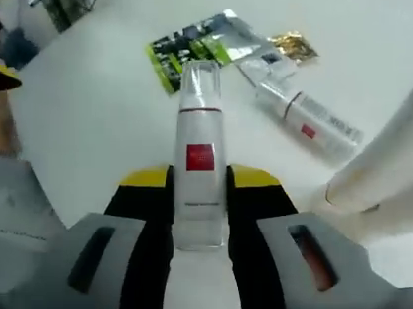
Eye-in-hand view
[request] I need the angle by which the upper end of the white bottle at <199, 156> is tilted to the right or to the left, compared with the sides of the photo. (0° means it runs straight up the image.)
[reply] Right by 1°.
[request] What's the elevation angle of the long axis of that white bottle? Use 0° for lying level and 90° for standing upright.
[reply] 5°.
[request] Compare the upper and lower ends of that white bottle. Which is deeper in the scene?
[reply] Upper.
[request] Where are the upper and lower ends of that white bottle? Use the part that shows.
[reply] <201, 60> and <197, 250>
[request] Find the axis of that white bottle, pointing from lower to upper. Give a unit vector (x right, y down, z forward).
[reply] [0.01, -0.96, 0.29]
